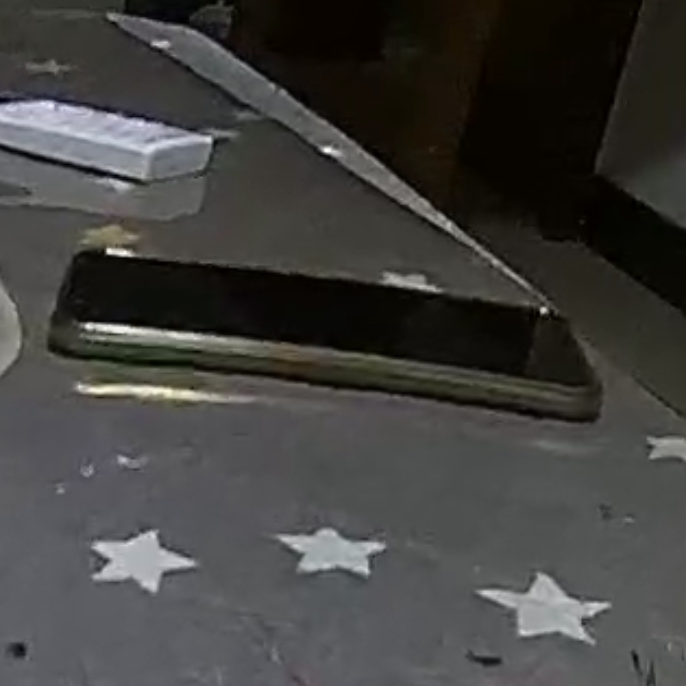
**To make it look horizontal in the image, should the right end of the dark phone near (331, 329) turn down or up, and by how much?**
turn it 8° up

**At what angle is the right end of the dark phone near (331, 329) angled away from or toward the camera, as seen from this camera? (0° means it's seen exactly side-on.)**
6° away

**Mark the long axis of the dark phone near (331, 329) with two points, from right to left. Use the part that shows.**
(605, 374) and (54, 299)

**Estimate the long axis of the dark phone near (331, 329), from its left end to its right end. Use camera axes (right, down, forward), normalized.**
[0.98, 0.16, 0.11]

